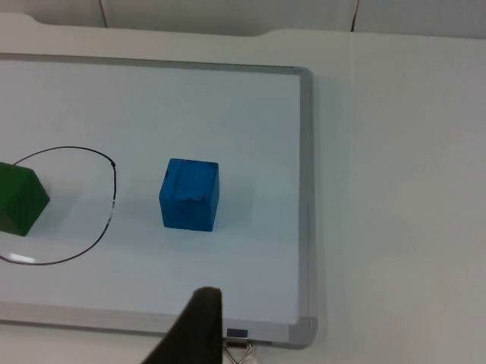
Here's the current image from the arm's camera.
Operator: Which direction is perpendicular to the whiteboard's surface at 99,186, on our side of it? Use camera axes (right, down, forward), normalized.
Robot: (0.00, -0.67, -0.74)
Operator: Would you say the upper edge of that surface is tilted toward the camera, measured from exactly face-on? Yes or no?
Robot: No
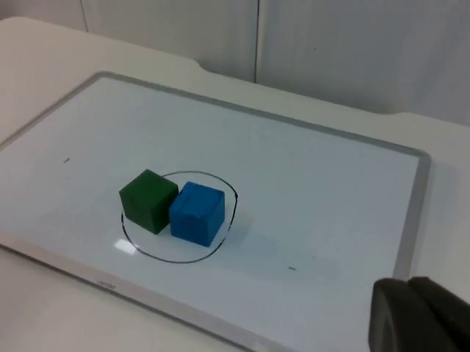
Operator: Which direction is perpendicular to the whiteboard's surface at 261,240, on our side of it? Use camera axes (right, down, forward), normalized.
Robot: (0.01, -0.75, -0.66)
